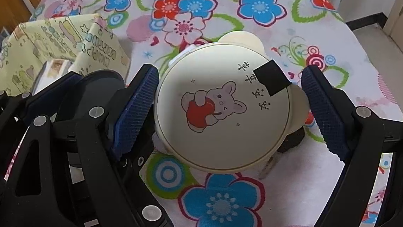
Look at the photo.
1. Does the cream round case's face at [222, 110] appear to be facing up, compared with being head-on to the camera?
Yes
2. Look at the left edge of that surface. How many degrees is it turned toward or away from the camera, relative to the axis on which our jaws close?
5° away from the camera
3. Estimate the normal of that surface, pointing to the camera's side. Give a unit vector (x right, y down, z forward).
[-0.20, -0.16, -0.97]
